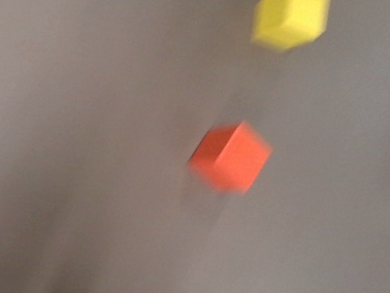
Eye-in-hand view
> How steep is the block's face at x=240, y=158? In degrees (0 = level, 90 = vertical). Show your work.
Normal (right, down, forward): [0.54, -0.07, -0.84]
Up: [0.59, -0.08, -0.81]
Result: 3 degrees
